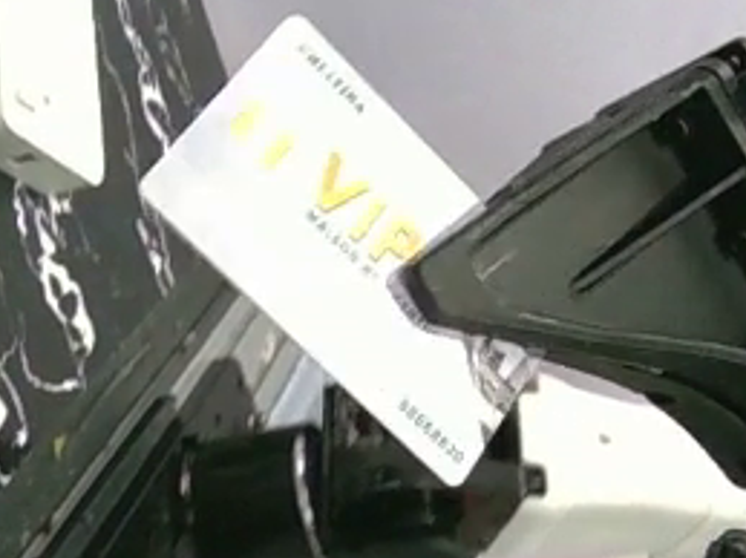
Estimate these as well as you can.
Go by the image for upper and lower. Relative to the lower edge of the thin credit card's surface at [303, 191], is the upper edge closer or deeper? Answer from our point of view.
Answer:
Deeper
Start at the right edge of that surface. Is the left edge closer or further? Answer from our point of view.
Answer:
Closer
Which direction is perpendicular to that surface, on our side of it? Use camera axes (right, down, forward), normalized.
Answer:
(0.42, -0.26, -0.87)
